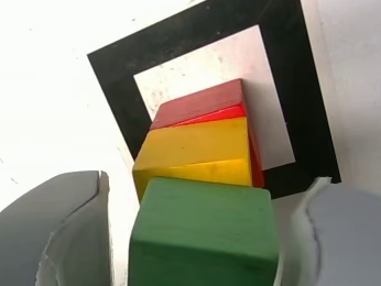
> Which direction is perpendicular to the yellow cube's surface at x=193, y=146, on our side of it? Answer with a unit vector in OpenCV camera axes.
(-0.16, -0.91, -0.38)
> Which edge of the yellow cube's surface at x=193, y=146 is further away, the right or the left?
left
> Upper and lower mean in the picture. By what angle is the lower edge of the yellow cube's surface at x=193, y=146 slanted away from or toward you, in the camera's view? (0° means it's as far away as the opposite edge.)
toward by 67°
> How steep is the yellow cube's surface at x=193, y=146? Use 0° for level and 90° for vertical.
89°
